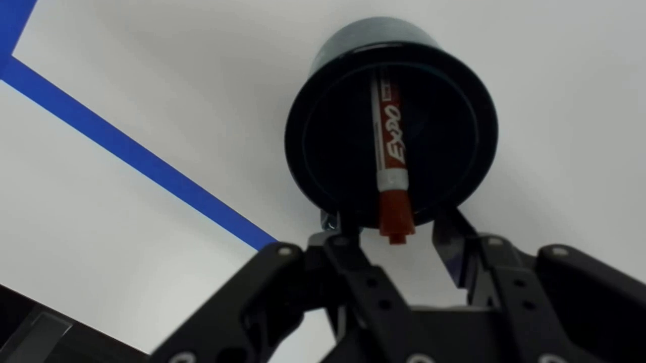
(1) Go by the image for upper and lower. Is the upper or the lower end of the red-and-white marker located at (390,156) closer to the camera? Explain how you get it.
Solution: Ends: lower (398,244); upper (382,66)
Axis, upper to lower (right, down, forward): x=0.04, y=0.97, z=-0.26
Result: Lower.
